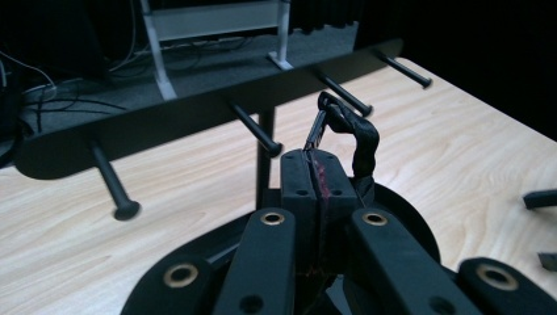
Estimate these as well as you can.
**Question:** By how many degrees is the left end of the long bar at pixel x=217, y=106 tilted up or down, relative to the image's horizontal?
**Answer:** Down by 17°

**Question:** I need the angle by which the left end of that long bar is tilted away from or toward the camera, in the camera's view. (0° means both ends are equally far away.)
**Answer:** Toward the camera by 30°

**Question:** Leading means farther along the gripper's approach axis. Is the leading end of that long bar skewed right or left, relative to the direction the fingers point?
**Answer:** Right

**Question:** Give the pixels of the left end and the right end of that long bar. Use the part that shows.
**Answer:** x=17, y=167 and x=383, y=56

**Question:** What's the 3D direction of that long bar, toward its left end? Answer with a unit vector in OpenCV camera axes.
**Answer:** (-0.80, 0.36, -0.48)

